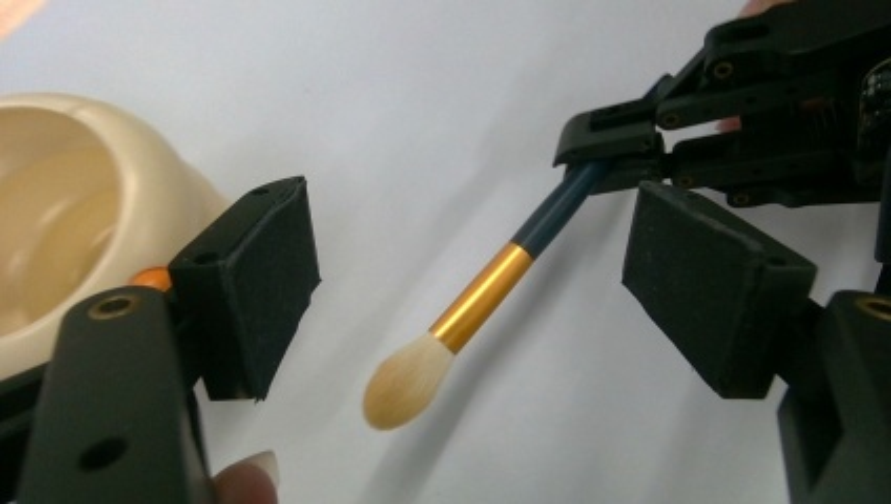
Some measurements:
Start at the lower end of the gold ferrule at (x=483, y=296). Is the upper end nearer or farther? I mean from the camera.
Farther.

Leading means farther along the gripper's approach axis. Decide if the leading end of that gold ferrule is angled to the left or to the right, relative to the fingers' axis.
Right.

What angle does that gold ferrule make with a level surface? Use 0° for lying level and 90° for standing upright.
4 degrees.

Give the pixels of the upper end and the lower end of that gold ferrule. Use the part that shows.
(x=522, y=250) and (x=443, y=343)

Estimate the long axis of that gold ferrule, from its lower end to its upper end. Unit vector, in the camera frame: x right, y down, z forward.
(0.65, -0.69, 0.32)

